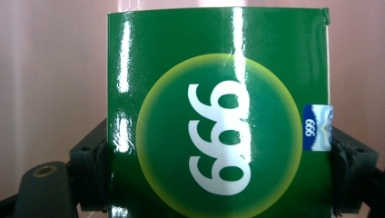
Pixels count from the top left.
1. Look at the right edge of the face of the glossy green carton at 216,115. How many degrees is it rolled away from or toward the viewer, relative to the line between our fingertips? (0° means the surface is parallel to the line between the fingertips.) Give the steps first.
Normal (right, down, forward): x=-0.02, y=0.03, z=-1.00
Line between the fingertips: x=1.00, y=0.01, z=0.01
Result: toward the viewer by 1°
